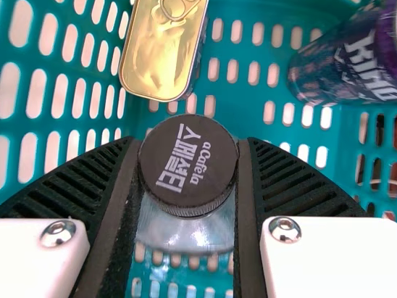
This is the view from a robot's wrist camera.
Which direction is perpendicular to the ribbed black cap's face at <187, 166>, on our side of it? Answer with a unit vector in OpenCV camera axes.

(-0.01, -0.31, -0.95)

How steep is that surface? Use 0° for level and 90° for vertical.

26°.

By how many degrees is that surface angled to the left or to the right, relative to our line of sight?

3° left.

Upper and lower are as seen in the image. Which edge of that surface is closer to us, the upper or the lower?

Lower.

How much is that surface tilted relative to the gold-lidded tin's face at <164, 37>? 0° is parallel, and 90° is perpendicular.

25°.

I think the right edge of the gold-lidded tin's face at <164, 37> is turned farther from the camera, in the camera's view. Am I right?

Nope.

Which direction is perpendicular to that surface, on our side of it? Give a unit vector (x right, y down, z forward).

(-0.08, 0.13, -0.99)

